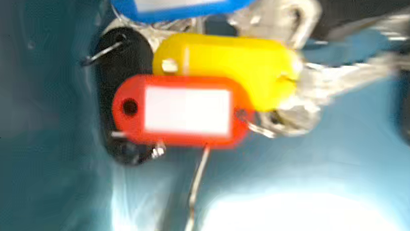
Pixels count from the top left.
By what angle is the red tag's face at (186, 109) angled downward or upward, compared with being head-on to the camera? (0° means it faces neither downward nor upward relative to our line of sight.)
down by 5 degrees
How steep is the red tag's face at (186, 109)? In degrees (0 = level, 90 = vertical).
6 degrees
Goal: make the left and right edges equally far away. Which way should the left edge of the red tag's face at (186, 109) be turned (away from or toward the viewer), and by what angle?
turn it toward the viewer by 6 degrees
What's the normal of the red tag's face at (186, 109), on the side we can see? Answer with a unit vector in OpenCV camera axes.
x=-0.05, y=0.10, z=-0.99
